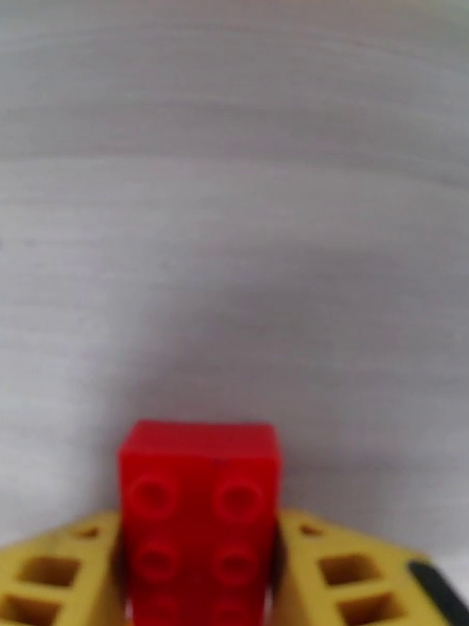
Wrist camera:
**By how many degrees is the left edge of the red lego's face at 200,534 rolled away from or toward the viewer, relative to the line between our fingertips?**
0°

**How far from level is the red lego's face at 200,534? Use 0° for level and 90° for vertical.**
7°

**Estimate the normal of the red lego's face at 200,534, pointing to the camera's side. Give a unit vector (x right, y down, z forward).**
x=0.08, y=0.01, z=-1.00

